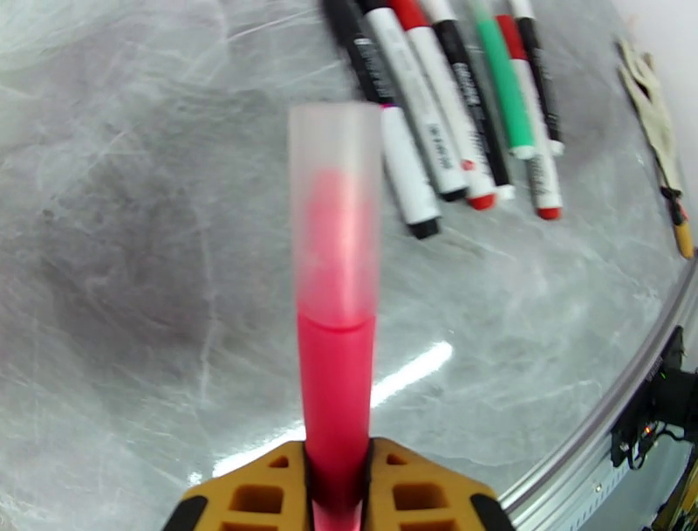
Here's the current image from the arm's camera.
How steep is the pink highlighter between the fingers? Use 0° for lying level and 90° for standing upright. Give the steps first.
Ends: upper x=335, y=102; lower x=337, y=530
Axis, lower to upper (right, down, forward): x=0.01, y=-0.95, z=-0.33
Up: x=0.31, y=0.01, z=-0.95
Result: 18 degrees
